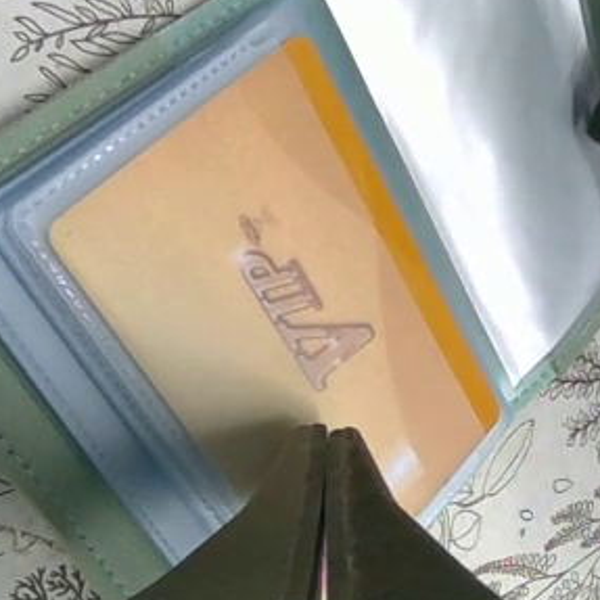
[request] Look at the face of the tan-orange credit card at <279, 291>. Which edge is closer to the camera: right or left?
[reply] Left.
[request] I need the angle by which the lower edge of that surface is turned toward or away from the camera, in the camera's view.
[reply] Away by 2 deg.
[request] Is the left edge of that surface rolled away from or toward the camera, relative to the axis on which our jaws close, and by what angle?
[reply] Toward by 36 deg.
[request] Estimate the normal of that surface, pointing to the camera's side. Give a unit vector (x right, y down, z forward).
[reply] [0.55, 0.03, -0.83]
